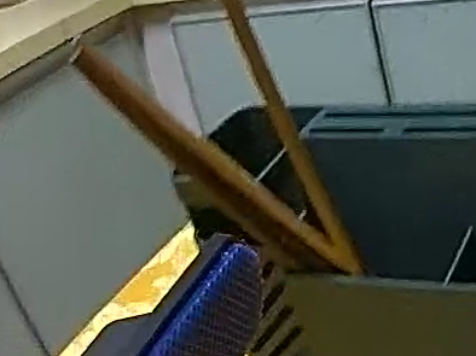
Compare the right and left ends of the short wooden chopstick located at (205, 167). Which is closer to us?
Left
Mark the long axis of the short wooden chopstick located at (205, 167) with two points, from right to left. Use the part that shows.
(344, 279) and (75, 47)
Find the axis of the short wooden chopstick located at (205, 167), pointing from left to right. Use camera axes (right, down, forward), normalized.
[0.70, 0.58, 0.42]
